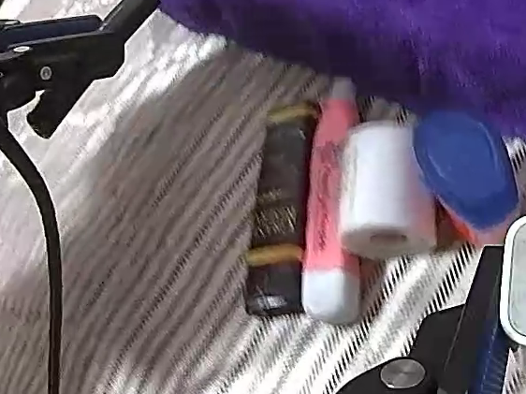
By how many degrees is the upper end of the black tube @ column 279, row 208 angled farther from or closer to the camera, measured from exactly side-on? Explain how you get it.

Ends: upper column 294, row 99; lower column 272, row 319
Axis, lower to upper (right, down, forward): [0.13, -0.87, 0.48]
Result: Farther by 29 degrees.

